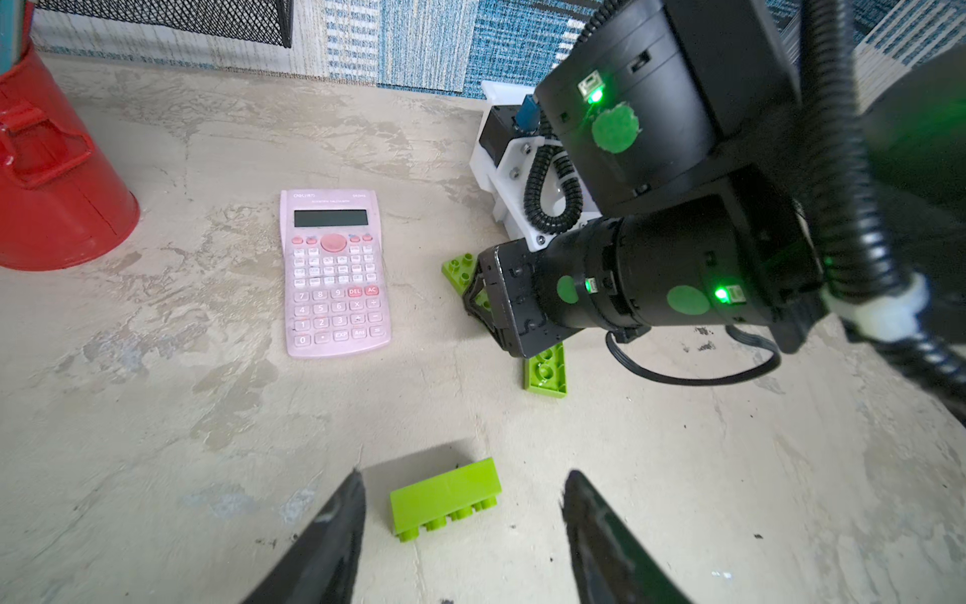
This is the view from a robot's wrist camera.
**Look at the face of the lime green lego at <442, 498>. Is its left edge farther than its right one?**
Nope

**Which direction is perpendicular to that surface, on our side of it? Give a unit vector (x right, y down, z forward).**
(0.26, -0.54, -0.80)

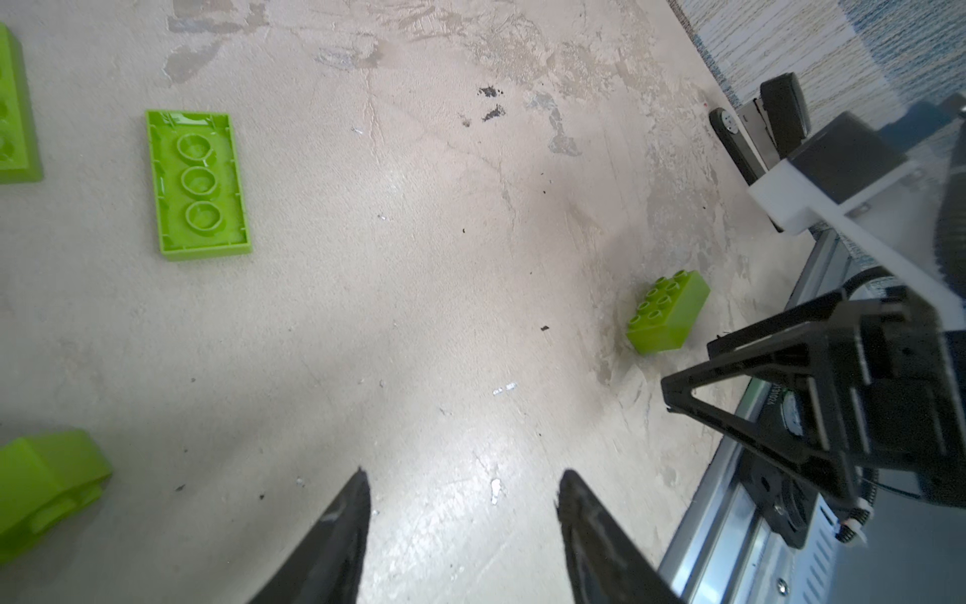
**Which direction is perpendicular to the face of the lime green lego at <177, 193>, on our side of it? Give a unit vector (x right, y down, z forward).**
(0.45, -0.22, -0.87)

